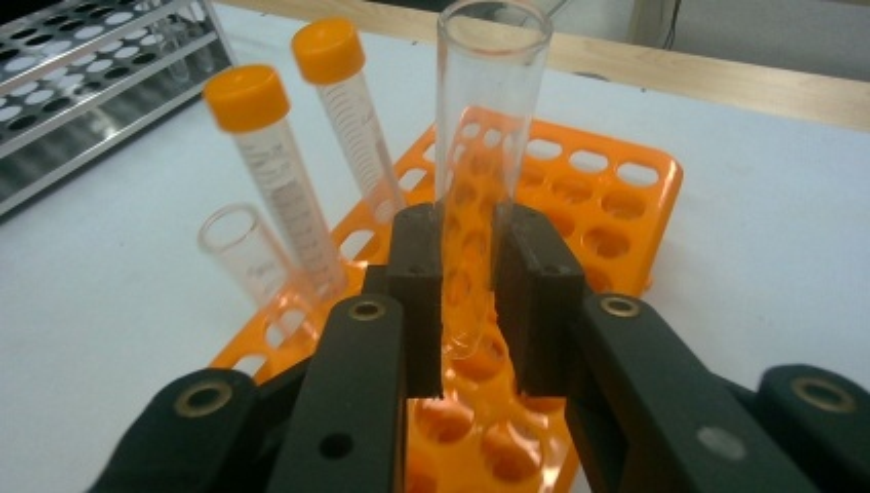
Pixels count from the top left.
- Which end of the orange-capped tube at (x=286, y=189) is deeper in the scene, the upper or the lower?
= Lower.
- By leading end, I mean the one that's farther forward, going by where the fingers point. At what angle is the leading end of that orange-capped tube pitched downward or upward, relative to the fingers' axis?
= Down by 64°.
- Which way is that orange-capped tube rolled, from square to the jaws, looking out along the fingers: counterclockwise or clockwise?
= CCW.
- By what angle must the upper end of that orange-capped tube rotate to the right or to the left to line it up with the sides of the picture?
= Turn it right by 24°.
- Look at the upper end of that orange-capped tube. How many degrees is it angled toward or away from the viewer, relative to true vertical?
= Away by 6°.
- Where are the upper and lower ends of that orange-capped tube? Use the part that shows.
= (x=232, y=68) and (x=334, y=297)
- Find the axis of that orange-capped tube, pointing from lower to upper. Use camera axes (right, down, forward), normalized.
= x=-0.13, y=-0.71, z=-0.69
